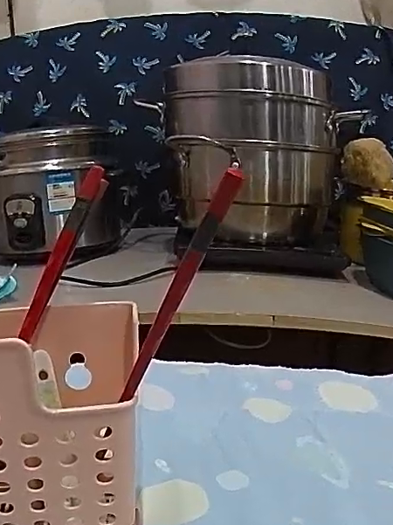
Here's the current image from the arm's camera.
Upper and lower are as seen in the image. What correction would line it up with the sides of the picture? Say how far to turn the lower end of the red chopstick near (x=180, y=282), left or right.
Turn it 26° right
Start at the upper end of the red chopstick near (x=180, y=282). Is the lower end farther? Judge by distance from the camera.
Yes
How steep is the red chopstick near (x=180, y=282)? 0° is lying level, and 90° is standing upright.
63°
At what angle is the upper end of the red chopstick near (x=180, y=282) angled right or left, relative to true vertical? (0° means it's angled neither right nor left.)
22° right
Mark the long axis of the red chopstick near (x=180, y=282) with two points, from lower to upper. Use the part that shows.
(x=124, y=401) and (x=238, y=167)
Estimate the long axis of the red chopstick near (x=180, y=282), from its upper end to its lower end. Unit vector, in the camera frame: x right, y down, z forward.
(-0.39, 0.80, 0.45)
